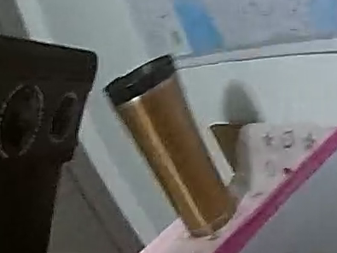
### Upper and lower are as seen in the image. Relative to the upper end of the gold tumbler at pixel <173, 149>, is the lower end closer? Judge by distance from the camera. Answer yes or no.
no

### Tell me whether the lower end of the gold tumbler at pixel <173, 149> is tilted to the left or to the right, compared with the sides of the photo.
to the right

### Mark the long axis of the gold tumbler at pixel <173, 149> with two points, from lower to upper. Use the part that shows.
<221, 228> and <130, 68>

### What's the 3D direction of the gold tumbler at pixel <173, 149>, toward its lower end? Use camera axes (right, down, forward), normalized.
x=0.49, y=0.82, z=0.29

